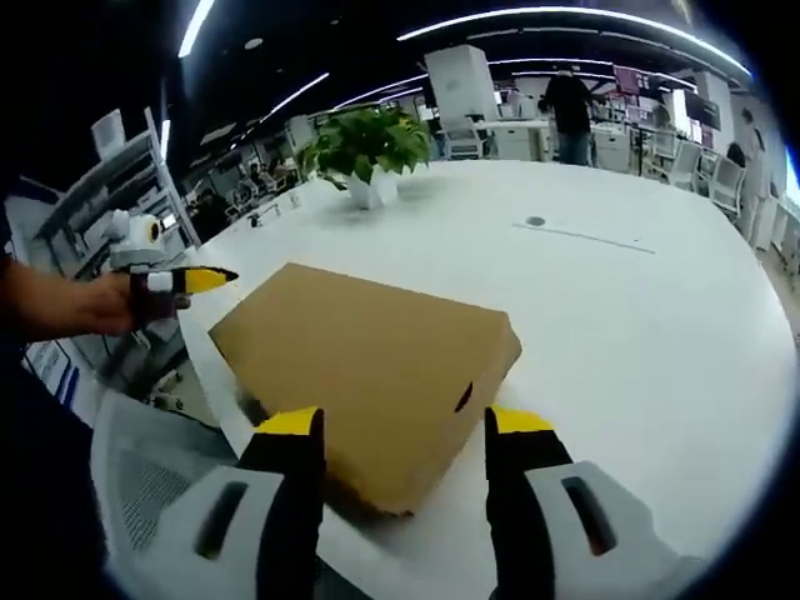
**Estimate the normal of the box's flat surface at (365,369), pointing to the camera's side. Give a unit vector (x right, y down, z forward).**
[-0.23, -0.73, -0.64]

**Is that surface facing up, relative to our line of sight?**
Yes

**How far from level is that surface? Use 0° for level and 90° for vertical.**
2°

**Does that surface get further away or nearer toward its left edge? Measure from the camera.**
Further away

